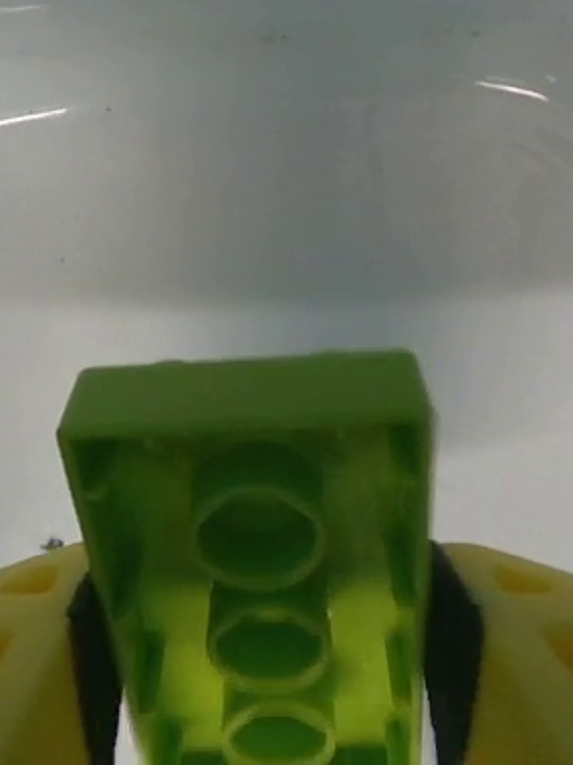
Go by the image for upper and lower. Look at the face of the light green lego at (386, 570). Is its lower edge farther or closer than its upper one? Farther
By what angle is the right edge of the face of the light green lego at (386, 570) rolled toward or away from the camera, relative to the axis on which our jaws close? 0 degrees
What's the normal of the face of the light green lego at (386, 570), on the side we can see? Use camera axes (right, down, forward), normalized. (0.02, 0.52, -0.86)
